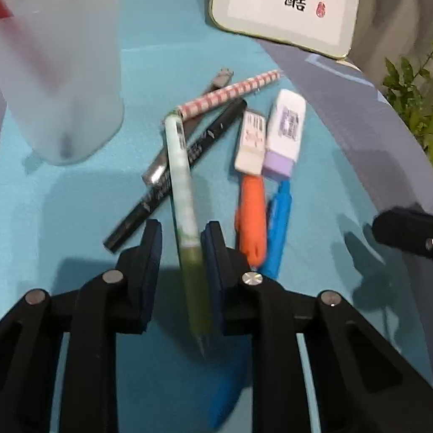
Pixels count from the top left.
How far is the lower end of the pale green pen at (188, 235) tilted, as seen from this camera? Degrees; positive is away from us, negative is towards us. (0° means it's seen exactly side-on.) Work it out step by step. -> Ends: lower (204, 355); upper (172, 112)
Axis, upper to lower (right, down, forward): (0.17, 0.95, -0.26)
Result: -15
